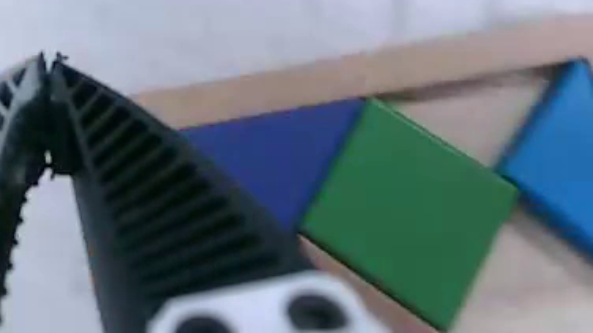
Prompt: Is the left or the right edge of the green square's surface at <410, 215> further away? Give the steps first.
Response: Normal (right, down, forward): [0.14, -0.07, -0.99]
Result: The right edge

